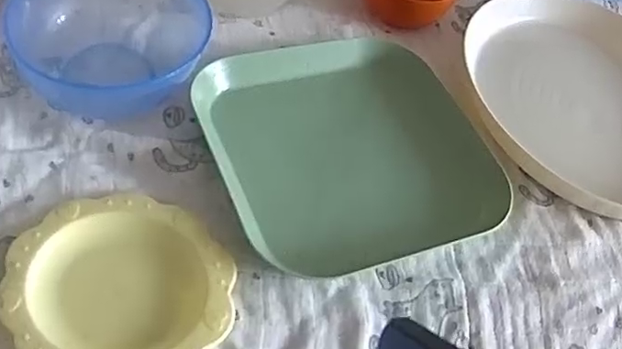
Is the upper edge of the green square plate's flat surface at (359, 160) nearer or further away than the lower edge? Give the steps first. Normal (right, down, forward): (0.17, -0.62, -0.77)
Result: Further away
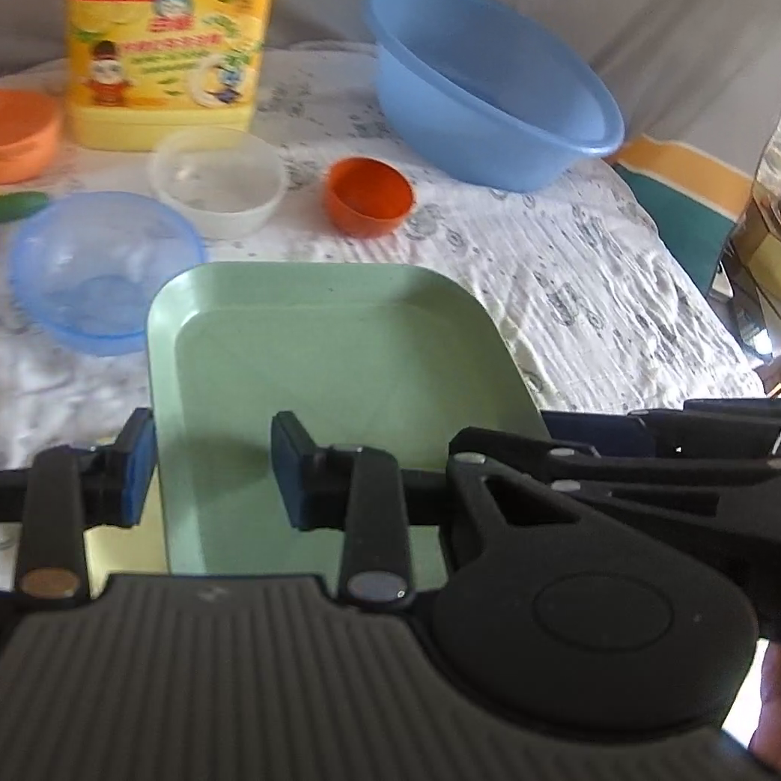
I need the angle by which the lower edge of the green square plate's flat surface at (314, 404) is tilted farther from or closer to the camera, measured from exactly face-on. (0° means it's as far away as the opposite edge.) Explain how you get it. Normal (right, down, forward): (0.37, -0.48, -0.79)
Result: Closer by 28°
